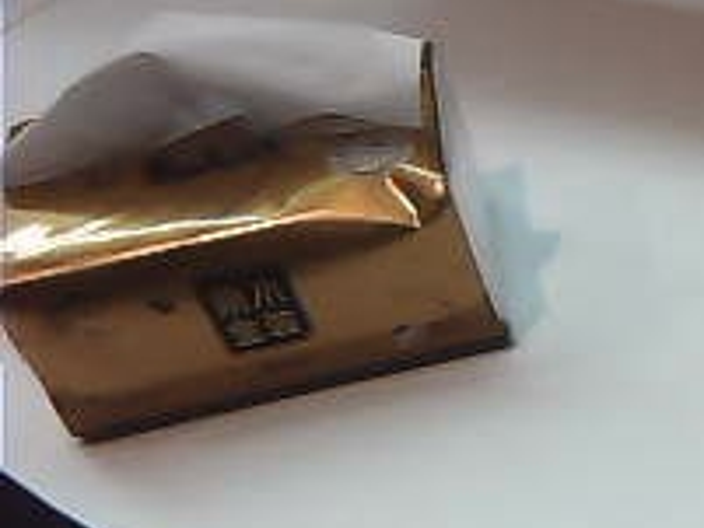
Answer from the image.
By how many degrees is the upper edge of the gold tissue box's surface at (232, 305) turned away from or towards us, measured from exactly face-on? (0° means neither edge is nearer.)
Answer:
towards by 31 deg
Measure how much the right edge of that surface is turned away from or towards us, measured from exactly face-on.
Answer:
towards by 5 deg
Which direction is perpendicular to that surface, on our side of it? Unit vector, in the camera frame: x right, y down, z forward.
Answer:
(-0.03, 0.48, -0.87)
